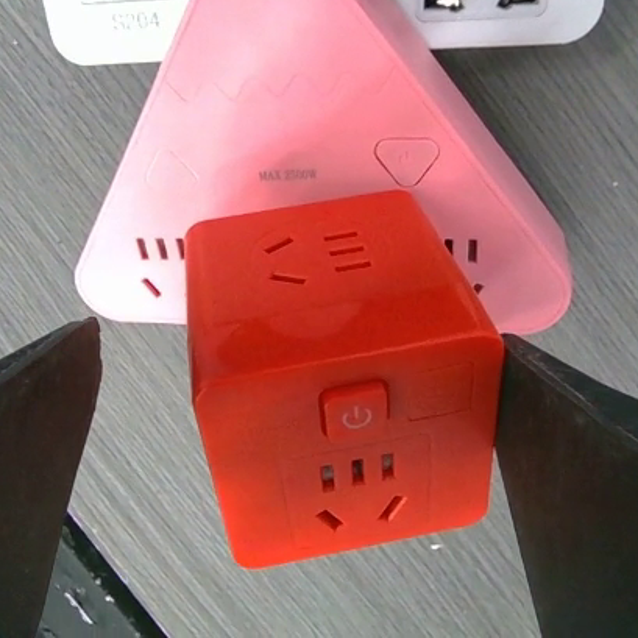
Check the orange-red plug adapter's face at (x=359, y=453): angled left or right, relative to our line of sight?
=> Right
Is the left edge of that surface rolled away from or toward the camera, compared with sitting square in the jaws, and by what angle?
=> Toward by 8 deg
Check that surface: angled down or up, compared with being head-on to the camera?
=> Down
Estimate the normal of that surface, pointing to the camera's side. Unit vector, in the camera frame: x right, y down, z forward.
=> [0.16, 0.49, -0.85]
